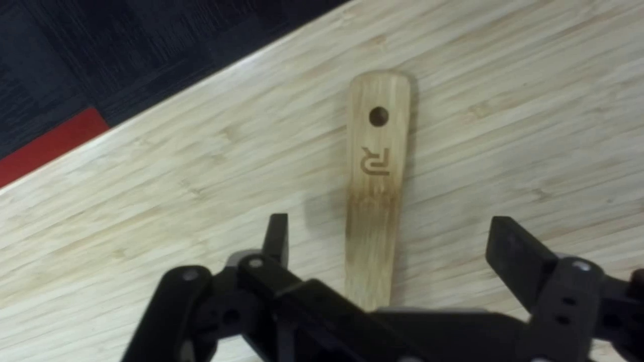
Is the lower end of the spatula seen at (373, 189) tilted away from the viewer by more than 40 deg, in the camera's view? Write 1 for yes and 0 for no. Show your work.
Ends: lower (365, 309); upper (382, 70)
Axis, upper to lower (right, down, forward): (-0.02, 0.96, 0.28)
Result: 0
